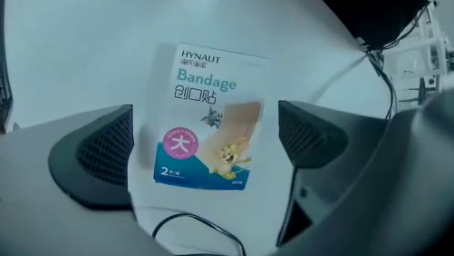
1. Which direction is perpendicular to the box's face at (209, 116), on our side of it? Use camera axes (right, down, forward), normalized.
(0.20, 0.37, -0.91)
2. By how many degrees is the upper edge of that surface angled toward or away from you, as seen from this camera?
toward by 18°
